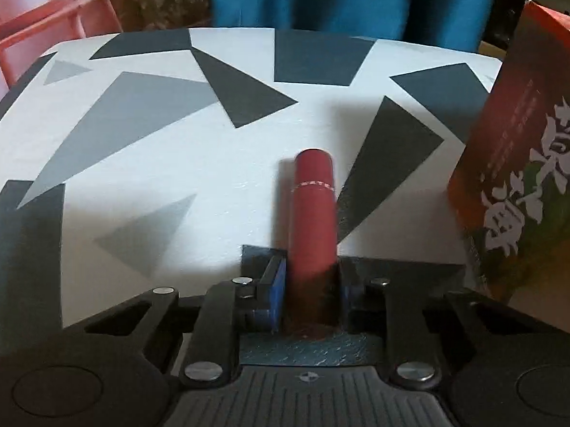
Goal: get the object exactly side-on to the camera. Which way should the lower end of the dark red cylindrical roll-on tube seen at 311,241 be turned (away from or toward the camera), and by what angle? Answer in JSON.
{"turn": "away", "degrees": 40}
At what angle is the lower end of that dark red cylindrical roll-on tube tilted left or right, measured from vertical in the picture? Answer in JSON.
{"direction": "left", "degrees": 4}
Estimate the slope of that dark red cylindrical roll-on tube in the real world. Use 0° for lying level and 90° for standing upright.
4 deg
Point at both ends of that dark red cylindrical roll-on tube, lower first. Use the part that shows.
306,333 and 317,149
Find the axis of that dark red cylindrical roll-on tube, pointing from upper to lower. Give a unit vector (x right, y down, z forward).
(-0.10, 0.75, -0.66)
